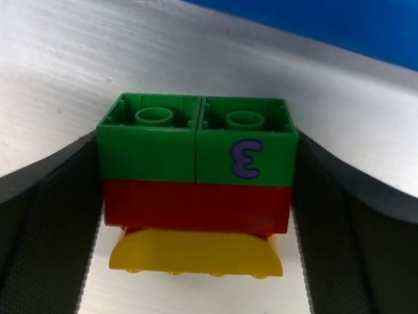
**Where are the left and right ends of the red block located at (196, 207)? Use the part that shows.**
(100, 203) and (291, 211)

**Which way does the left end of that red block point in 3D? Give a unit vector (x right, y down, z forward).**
x=-1.00, y=-0.04, z=0.01

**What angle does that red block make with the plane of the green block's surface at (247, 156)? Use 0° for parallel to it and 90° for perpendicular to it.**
1°

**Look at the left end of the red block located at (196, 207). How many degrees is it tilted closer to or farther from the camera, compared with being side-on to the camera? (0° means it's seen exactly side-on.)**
2° farther from the camera

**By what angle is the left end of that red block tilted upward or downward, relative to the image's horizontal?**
2° upward

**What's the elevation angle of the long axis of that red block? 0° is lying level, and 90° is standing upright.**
1°

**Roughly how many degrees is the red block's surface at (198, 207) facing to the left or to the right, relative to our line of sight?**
3° to the left

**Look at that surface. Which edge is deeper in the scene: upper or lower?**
The lower edge

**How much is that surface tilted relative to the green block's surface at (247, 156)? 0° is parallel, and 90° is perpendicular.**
2°

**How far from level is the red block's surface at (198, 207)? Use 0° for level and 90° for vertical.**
2°

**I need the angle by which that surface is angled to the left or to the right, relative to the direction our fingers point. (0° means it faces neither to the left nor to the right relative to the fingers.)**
1° to the left

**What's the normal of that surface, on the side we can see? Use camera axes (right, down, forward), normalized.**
x=-0.03, y=0.47, z=-0.88

